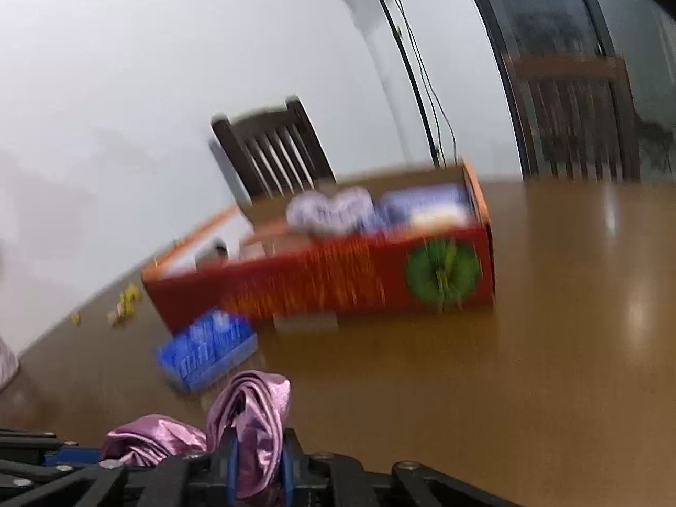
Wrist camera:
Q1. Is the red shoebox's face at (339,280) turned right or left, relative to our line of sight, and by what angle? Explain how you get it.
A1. Normal (right, down, forward): [-0.22, 0.45, -0.86]
Result: 15 degrees left

